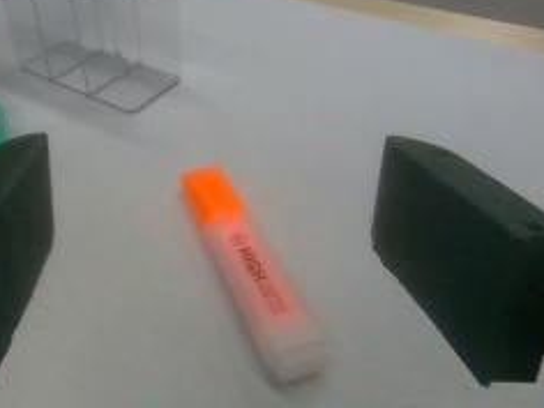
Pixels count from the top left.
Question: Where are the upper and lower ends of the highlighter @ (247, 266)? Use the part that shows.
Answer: (193, 168) and (308, 376)

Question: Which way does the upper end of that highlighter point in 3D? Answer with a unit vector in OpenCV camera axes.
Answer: (-0.44, -0.65, 0.62)

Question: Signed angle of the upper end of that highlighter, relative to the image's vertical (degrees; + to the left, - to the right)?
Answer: 29

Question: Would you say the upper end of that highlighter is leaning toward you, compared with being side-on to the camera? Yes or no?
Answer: No.

